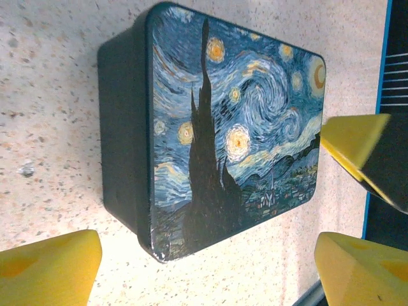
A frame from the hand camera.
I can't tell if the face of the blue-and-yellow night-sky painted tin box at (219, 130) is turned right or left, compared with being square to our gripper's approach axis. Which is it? Right
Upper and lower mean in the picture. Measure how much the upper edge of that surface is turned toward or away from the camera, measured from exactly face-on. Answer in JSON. {"direction": "toward", "degrees": 5}
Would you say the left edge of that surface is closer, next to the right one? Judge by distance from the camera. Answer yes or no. Yes
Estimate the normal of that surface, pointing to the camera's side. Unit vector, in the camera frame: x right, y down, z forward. (0.65, 0.13, -0.75)
